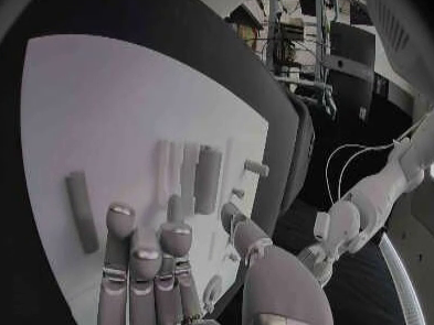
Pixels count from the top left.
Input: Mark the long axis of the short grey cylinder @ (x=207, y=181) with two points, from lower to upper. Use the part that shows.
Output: (x=203, y=214) and (x=211, y=147)
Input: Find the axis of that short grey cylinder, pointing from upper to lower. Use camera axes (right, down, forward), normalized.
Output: [-0.17, 0.98, 0.13]
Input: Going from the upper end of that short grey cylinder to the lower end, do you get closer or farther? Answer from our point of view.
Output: Farther
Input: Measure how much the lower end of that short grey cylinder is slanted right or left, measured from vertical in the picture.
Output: 7° left
